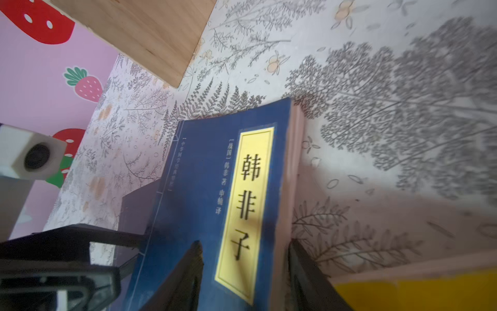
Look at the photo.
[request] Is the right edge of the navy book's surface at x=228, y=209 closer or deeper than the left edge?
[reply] closer
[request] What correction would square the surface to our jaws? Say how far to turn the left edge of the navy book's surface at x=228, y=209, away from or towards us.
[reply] turn it towards us by 36 degrees
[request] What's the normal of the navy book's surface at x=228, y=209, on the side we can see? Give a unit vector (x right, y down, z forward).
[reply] [-0.57, -0.30, -0.76]
